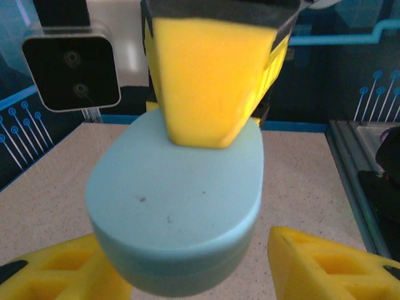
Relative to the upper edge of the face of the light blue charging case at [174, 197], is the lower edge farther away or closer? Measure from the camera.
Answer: closer
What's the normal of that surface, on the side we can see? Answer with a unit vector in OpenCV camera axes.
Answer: [0.01, -0.74, -0.68]
